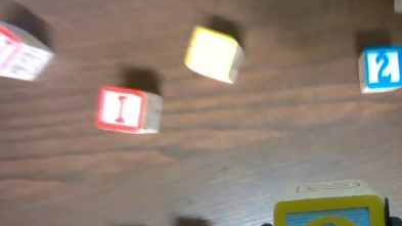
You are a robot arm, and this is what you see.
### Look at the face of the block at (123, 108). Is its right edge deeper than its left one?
no

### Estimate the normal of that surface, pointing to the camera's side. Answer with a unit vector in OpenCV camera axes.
x=-0.28, y=-0.04, z=-0.96

